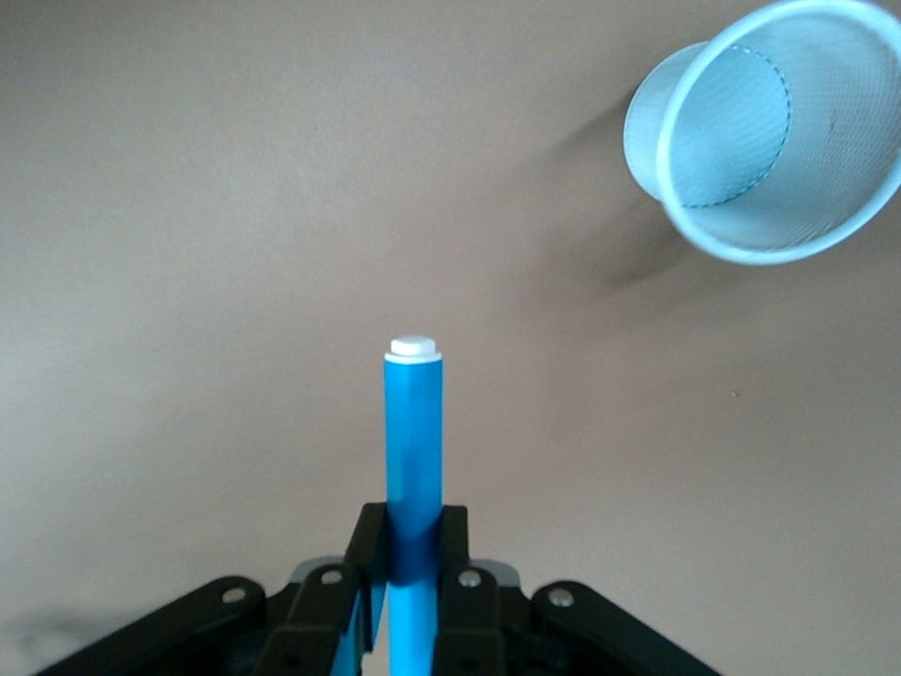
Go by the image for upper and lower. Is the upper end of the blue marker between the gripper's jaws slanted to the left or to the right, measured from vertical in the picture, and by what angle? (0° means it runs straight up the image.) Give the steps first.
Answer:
Ends: upper (416, 335); lower (411, 675)
Result: 1 degree to the right
